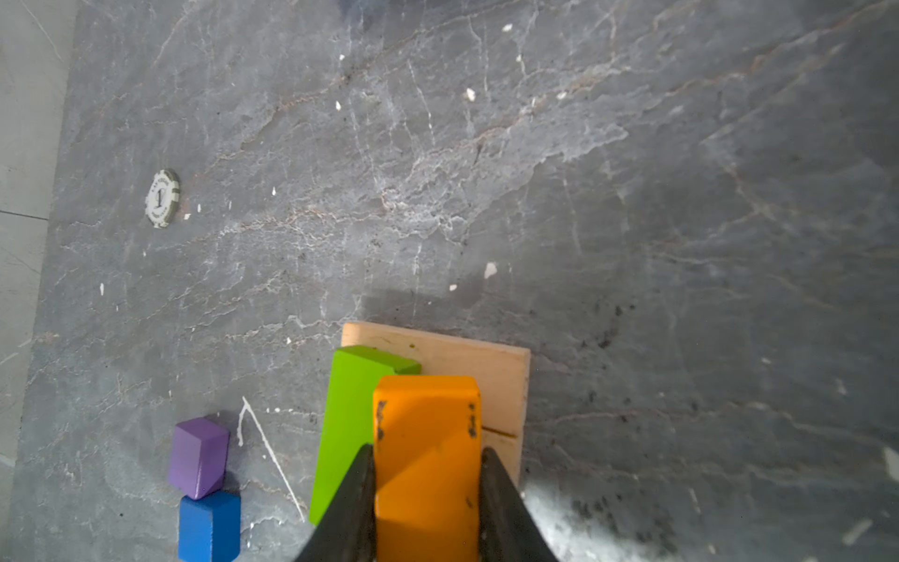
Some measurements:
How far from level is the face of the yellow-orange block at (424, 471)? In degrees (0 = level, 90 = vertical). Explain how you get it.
Normal (right, down, forward): (0.09, -0.02, -1.00)
Up: (-0.38, -0.08, -0.92)
Result: 28°
